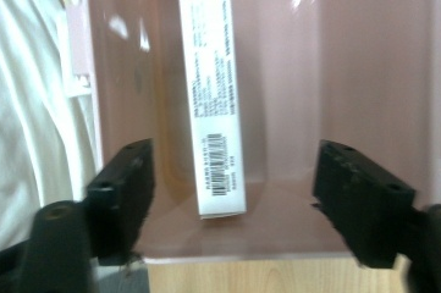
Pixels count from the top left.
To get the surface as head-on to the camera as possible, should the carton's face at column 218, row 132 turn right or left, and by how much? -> 0°
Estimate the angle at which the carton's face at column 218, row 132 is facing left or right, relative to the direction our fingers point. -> left by 3°
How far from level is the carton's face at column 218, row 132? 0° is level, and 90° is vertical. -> 3°
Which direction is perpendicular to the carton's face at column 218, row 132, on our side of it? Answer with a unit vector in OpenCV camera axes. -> x=0.00, y=0.08, z=-1.00
